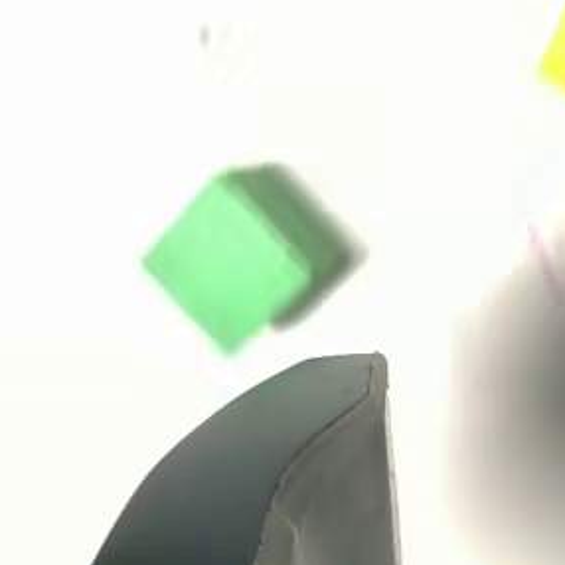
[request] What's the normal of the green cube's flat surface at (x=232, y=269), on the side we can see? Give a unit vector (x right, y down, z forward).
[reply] [-0.27, 0.18, -0.95]
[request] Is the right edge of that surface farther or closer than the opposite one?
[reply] Closer.
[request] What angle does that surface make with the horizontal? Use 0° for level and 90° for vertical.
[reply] 2°.
